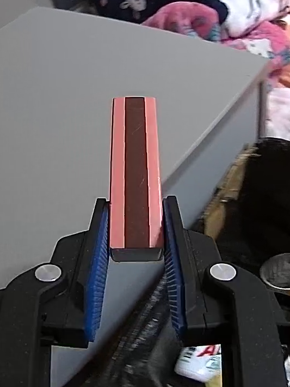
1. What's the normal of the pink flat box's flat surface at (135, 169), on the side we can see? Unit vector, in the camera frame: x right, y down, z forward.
x=0.02, y=-0.42, z=-0.91
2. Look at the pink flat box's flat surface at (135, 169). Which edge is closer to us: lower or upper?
lower
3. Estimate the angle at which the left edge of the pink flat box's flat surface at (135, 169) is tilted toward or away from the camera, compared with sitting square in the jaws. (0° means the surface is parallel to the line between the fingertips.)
0°
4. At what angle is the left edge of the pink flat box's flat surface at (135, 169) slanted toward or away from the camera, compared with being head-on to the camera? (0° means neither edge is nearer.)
0°
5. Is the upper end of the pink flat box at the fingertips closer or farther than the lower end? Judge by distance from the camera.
farther
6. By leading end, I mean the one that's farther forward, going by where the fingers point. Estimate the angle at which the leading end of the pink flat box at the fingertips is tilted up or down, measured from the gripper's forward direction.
39° up
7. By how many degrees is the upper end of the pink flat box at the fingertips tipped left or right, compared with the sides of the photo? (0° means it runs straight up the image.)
1° right
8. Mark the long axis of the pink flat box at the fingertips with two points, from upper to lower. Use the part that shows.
(135, 96) and (132, 261)
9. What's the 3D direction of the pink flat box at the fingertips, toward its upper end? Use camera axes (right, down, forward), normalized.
x=0.00, y=-0.91, z=0.42
